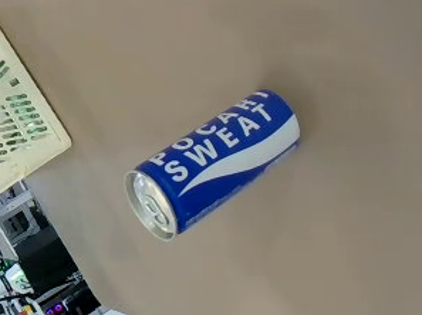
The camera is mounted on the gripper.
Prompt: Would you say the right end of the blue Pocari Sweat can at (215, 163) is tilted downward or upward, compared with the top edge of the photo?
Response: up

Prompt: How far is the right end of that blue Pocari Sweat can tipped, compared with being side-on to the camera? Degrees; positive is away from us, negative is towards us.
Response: 35

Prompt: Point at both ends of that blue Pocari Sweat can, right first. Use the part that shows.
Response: (290, 107) and (139, 217)

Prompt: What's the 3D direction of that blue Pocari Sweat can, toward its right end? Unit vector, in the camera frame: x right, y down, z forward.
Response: (0.68, -0.48, 0.55)

